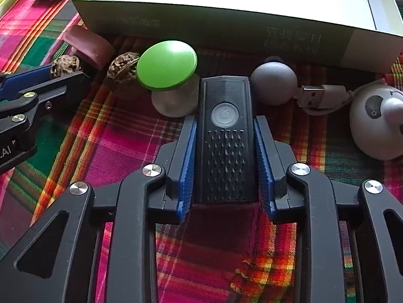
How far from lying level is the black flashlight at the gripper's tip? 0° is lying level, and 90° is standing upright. 7 degrees
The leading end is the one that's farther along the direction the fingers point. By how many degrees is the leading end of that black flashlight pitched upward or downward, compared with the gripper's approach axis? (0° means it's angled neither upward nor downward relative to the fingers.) Upward by 43 degrees
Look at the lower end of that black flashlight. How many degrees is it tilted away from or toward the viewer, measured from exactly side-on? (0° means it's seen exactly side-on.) Toward the viewer by 15 degrees
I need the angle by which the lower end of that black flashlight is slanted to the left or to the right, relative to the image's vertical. To the right by 2 degrees
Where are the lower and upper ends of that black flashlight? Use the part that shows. (x=227, y=204) and (x=223, y=76)
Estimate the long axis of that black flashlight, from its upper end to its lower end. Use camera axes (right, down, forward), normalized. x=-0.01, y=0.98, z=-0.20
